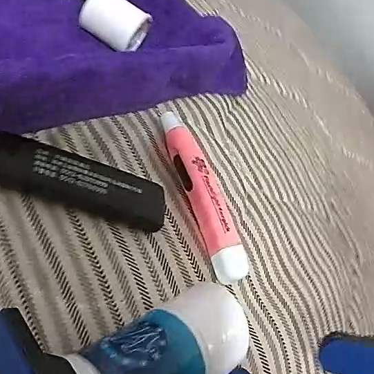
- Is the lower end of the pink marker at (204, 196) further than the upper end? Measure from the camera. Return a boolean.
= false
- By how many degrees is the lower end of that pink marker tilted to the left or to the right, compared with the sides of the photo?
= right by 22°
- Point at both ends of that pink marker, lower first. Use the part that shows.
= (235, 283) and (165, 112)
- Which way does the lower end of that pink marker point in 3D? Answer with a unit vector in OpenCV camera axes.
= [0.39, 0.85, -0.35]
